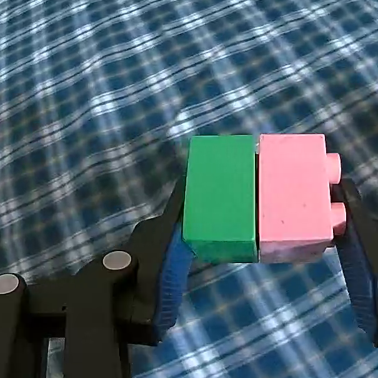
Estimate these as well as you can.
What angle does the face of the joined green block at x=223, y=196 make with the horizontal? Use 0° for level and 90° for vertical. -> 4 deg
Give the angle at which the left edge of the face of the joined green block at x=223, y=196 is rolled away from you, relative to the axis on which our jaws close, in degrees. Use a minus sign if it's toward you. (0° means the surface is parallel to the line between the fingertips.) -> 0
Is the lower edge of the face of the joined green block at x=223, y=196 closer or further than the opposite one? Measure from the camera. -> Closer
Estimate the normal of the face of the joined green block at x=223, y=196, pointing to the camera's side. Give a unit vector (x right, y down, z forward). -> [-0.16, -0.38, -0.91]
